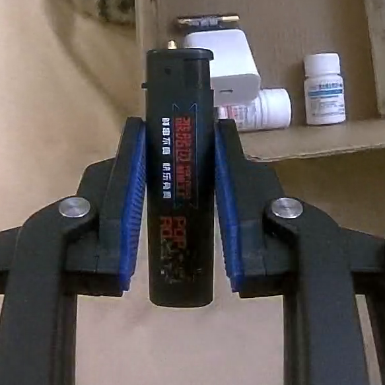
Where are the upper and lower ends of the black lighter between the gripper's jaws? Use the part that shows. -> (178, 48) and (182, 308)
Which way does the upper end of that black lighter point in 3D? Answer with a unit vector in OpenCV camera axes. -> [-0.02, -0.98, -0.22]
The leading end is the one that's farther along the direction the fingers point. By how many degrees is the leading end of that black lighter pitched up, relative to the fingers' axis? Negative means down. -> 63
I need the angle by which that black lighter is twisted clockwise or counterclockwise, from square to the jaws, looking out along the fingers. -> 1 degree counterclockwise.
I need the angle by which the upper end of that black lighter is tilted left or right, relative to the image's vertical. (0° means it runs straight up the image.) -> 1 degree left.
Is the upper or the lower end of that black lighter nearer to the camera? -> Upper.
